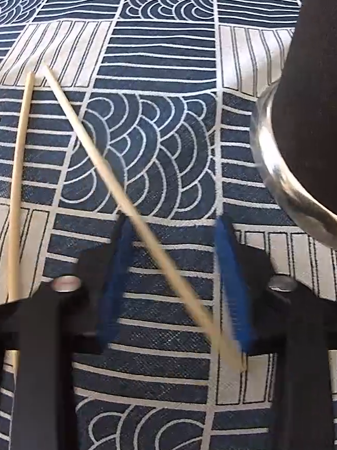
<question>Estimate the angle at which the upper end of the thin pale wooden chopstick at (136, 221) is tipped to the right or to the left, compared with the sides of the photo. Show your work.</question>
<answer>Ends: upper (42, 63); lower (243, 369)
Result: Left by 33°.</answer>
